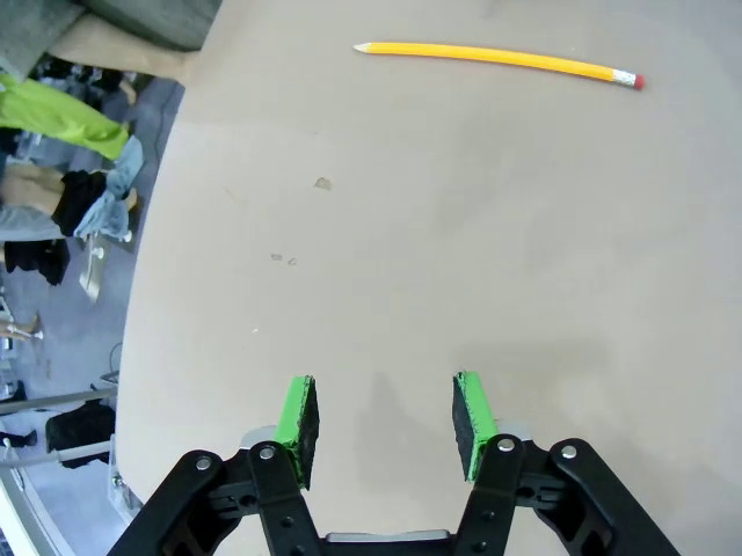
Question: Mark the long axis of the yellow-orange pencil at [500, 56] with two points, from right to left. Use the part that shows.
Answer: [644, 83] and [354, 48]

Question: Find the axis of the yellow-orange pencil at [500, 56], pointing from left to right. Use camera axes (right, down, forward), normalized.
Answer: x=0.85, y=0.28, z=-0.45

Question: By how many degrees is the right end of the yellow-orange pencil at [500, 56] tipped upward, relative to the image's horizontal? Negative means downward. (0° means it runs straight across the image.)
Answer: -7

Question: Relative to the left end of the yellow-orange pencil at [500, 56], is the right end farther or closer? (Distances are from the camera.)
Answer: Closer.

